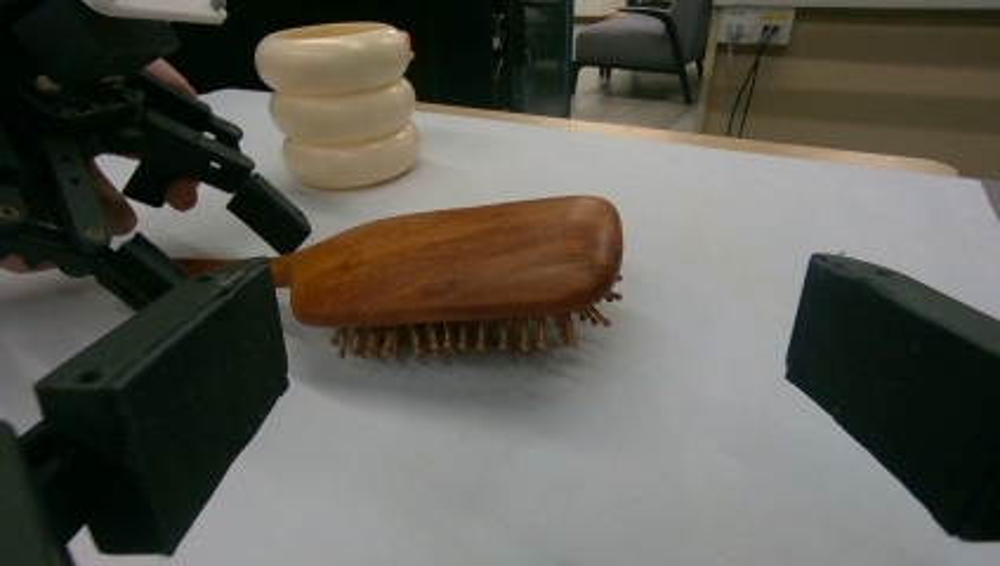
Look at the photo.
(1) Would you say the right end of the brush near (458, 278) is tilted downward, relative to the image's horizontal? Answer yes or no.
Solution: No
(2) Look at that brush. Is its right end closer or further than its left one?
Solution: Closer
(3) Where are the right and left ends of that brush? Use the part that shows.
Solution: (625, 246) and (282, 312)
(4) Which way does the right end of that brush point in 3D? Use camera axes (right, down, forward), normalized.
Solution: (0.96, -0.18, -0.20)
